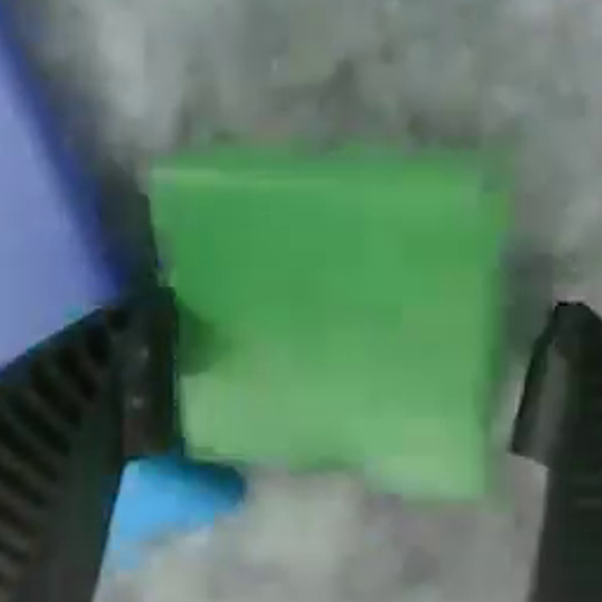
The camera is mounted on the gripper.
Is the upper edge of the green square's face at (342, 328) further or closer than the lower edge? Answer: closer
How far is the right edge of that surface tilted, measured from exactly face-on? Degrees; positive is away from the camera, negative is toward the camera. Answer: -1
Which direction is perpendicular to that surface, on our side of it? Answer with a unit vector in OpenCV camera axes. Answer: [-0.04, 0.54, -0.84]
